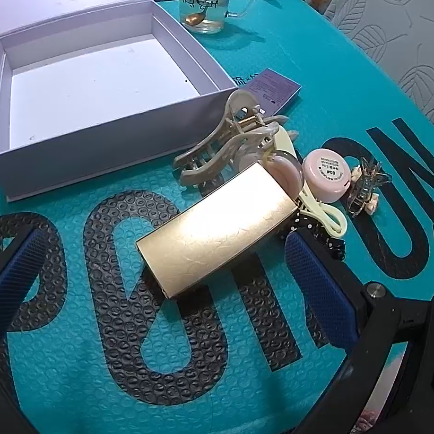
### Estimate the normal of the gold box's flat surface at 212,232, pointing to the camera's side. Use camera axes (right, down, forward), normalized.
[0.00, -0.30, -0.96]

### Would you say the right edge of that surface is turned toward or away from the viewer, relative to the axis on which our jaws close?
Toward.

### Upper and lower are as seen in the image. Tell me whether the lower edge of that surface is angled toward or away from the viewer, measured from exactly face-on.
Toward.

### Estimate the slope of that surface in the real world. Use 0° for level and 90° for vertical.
12°.

